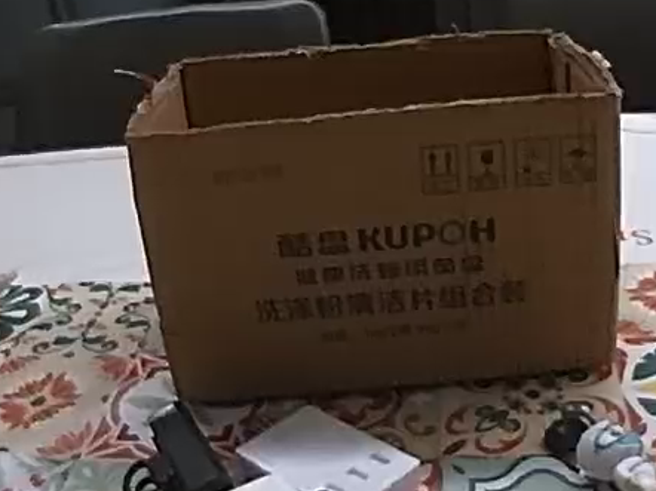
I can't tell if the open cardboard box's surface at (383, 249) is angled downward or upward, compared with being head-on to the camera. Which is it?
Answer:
Down
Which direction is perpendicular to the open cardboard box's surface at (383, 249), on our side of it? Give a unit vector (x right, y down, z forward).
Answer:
x=-0.03, y=0.45, z=-0.89
